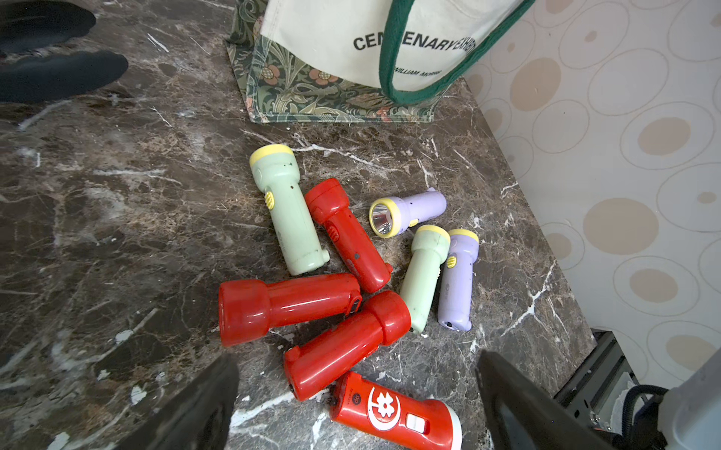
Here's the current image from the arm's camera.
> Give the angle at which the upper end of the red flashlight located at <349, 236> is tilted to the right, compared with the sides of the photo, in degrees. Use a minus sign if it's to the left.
-32
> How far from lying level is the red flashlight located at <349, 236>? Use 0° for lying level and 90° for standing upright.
4°.
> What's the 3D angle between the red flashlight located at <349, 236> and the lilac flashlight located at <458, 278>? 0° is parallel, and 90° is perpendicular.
60°.
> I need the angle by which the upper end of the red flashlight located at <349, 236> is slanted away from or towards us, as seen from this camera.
1° towards.
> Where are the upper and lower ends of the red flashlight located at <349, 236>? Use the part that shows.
<317, 185> and <381, 288>
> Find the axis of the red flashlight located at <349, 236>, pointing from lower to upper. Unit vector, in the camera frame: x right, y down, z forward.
[-0.55, -0.83, -0.01]
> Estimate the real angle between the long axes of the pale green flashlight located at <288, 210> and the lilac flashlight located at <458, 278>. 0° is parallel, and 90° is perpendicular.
44°.
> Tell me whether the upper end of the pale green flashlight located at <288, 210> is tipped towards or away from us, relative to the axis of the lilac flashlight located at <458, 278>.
Towards.
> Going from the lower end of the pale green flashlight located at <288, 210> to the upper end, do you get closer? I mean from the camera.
Nope.
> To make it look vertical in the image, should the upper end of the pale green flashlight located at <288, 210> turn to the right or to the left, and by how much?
Turn it 16° right.
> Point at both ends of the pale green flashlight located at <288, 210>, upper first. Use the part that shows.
<269, 144> and <306, 272>
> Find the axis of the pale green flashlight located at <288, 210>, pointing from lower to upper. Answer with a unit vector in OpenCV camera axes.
[-0.32, -0.94, 0.12]
